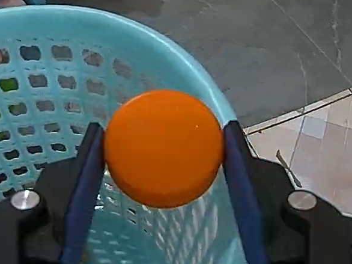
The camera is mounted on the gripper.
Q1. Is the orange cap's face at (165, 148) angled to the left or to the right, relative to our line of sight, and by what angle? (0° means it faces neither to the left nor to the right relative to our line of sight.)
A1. left by 3°

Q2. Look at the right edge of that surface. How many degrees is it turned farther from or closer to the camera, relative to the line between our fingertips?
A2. closer by 4°

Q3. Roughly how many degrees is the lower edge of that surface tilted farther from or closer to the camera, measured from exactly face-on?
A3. closer by 14°

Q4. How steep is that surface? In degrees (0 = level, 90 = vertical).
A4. 21°

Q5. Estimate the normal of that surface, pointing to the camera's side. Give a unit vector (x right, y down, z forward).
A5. (-0.02, -0.28, -0.96)

